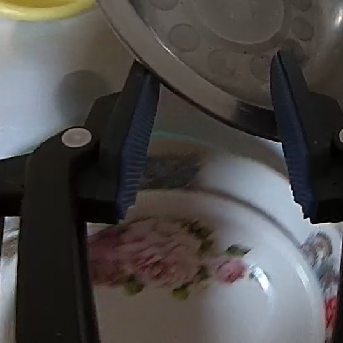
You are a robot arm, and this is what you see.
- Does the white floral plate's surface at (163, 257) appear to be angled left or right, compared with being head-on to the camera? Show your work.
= Normal (right, down, forward): x=0.29, y=0.01, z=-0.96
Result: right
